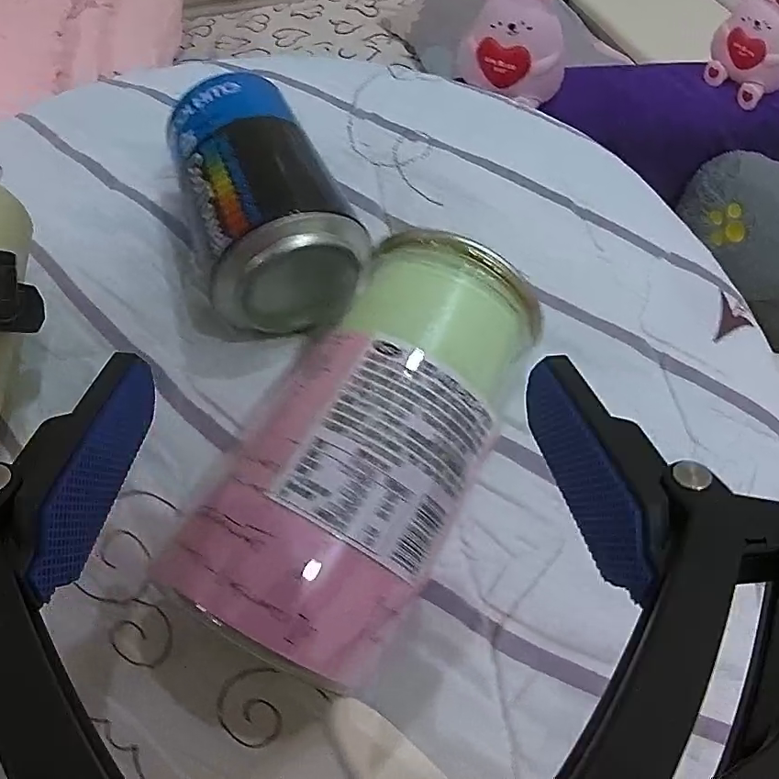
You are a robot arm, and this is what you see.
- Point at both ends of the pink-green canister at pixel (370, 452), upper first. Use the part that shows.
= (480, 246) and (245, 646)
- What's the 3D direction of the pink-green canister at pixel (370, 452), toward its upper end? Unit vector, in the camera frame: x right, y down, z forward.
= x=0.44, y=-0.79, z=0.43
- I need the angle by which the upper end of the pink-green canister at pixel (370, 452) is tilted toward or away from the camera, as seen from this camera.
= away from the camera by 23 deg
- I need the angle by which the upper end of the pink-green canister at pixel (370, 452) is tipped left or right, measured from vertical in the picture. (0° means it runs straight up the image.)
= right by 30 deg
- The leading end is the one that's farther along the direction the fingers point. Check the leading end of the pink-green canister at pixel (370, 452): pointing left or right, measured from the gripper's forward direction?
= right
